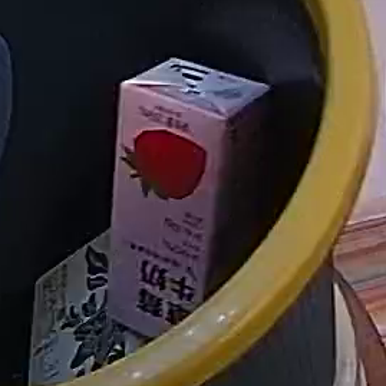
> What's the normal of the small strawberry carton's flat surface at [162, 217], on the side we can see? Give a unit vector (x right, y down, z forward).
x=-0.52, y=0.44, z=-0.73
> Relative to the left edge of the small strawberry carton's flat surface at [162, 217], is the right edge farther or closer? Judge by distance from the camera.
Closer.
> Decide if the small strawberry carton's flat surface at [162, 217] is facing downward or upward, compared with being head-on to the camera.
Down.
